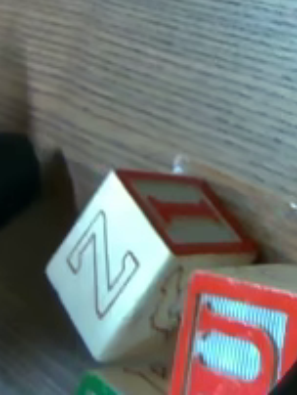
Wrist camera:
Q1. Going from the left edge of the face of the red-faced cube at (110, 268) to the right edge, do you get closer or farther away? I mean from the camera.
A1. Closer.

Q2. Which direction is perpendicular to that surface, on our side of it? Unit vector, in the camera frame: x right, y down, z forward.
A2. x=-0.74, y=-0.07, z=-0.67

